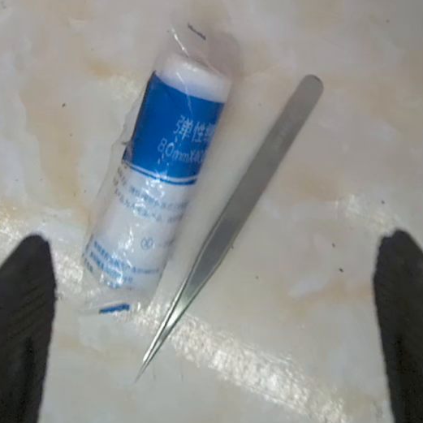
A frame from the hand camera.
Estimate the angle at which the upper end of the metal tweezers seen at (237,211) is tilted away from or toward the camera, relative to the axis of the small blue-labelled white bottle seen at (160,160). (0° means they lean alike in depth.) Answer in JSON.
{"direction": "toward", "degrees": 2}
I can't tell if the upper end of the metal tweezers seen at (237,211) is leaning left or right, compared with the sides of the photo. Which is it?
right
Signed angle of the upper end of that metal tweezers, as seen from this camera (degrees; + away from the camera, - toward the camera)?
-16
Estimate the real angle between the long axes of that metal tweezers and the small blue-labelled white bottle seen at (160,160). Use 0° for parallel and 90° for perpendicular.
13 deg
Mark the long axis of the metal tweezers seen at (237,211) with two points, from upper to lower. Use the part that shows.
(316,76) and (142,371)
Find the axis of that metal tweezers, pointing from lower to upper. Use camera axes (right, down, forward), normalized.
x=0.55, y=-0.79, z=-0.28
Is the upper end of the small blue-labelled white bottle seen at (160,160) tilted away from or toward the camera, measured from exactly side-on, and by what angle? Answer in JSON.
{"direction": "toward", "degrees": 12}
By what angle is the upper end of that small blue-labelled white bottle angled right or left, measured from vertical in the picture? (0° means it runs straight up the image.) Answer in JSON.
{"direction": "right", "degrees": 19}
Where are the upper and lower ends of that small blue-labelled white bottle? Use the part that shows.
(205,29) and (107,314)
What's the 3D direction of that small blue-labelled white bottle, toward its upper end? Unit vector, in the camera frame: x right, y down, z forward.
x=0.35, y=-0.91, z=-0.24
